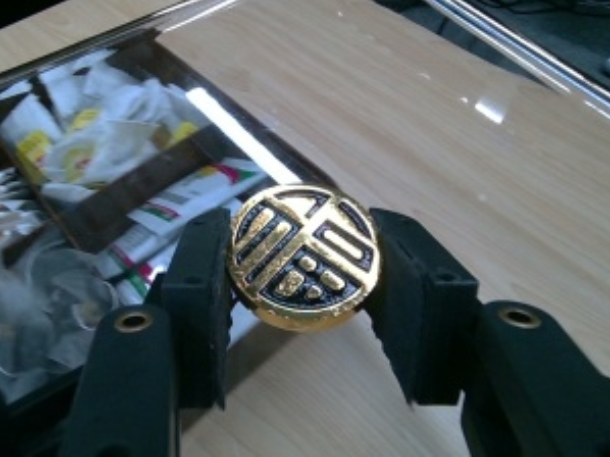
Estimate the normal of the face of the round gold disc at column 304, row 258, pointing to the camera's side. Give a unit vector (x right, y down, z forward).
(-0.02, -0.48, -0.88)
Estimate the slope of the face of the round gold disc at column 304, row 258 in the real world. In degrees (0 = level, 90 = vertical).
5°
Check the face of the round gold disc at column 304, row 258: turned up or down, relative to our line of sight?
up
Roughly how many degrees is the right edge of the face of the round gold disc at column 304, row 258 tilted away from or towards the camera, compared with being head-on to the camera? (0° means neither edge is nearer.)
towards by 1°
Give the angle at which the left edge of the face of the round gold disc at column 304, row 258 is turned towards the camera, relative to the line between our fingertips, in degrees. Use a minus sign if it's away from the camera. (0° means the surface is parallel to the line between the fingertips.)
-6
